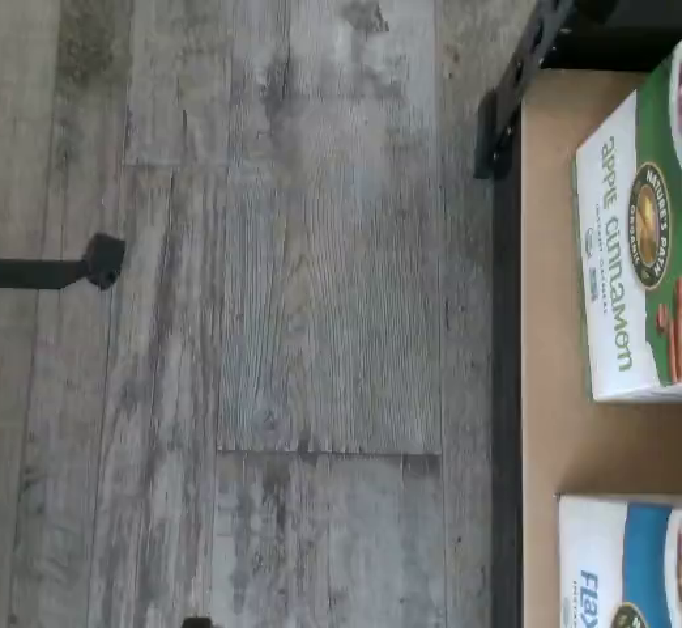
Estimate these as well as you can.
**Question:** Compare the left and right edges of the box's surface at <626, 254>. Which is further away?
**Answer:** left

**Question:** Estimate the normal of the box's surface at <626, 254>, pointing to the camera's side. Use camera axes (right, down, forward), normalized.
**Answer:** (-1.00, 0.01, -0.06)

